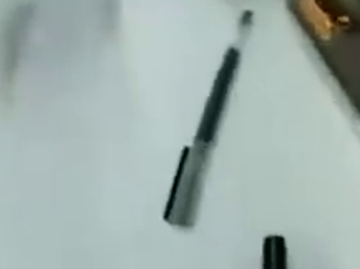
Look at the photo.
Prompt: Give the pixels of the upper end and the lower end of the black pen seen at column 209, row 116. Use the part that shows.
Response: column 252, row 11 and column 175, row 225

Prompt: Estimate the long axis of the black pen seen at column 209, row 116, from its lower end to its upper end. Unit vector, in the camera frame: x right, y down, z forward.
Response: (0.30, -0.83, 0.48)

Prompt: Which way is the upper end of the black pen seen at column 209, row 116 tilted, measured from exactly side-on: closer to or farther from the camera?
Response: farther

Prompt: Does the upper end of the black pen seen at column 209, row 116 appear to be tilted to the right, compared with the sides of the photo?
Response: yes

